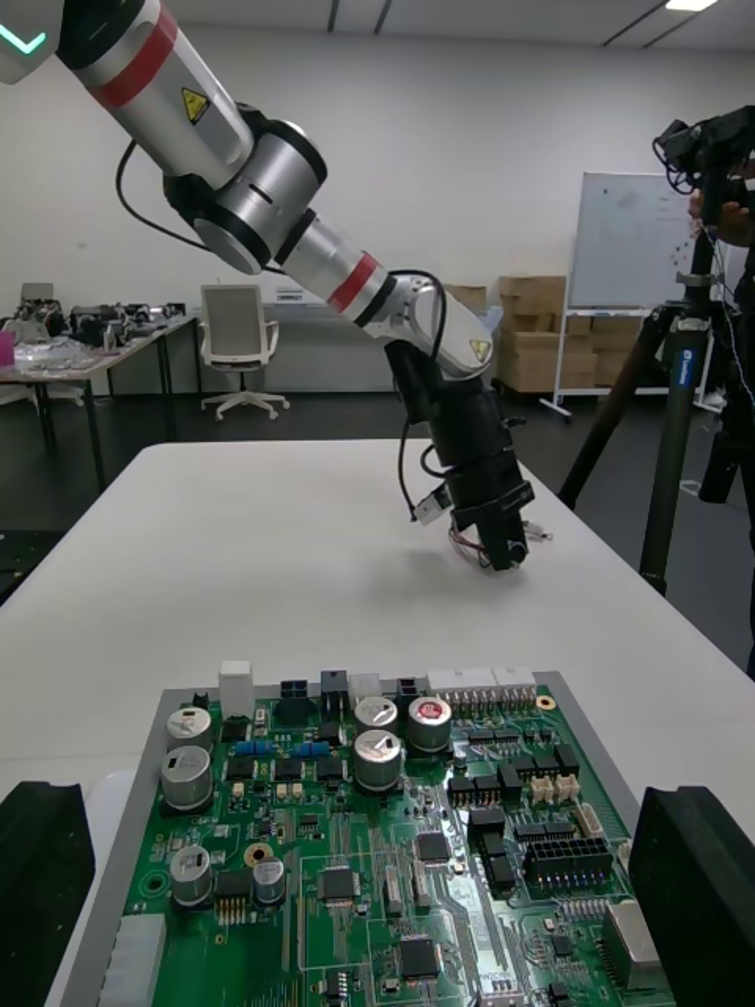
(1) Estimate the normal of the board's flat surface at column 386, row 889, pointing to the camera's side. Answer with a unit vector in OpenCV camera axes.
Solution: (0.01, -0.93, -0.37)
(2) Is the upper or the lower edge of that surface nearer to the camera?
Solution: the lower edge
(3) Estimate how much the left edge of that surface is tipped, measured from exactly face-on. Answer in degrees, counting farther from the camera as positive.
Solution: -1
